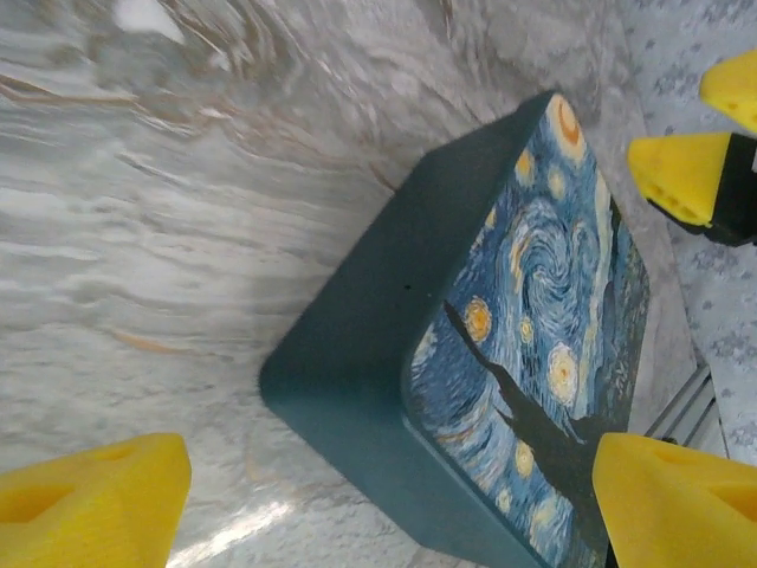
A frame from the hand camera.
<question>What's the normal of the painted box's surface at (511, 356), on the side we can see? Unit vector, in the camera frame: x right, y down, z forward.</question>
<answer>(0.68, -0.13, -0.72)</answer>
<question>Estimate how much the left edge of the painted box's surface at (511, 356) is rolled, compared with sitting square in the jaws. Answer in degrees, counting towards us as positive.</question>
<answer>44</answer>
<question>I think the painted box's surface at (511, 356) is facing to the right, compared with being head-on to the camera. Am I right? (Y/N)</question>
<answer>Y</answer>
